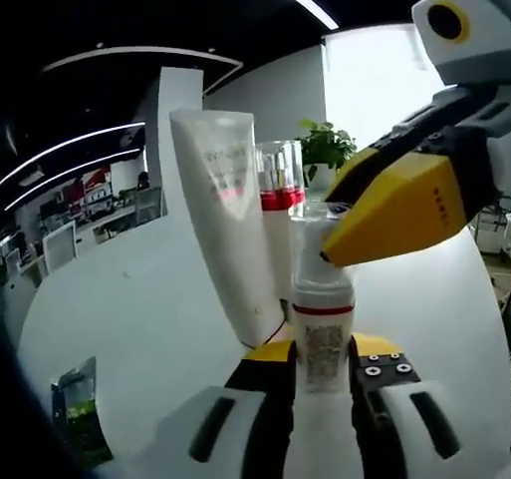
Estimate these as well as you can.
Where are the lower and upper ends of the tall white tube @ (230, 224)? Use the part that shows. (267, 342) and (213, 102)
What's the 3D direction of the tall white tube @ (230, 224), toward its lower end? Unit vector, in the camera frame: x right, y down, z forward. (0.21, 0.93, 0.30)
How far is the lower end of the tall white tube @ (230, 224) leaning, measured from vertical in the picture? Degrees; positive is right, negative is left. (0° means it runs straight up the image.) 13
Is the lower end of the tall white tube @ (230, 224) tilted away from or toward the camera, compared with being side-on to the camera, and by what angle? away by 17°
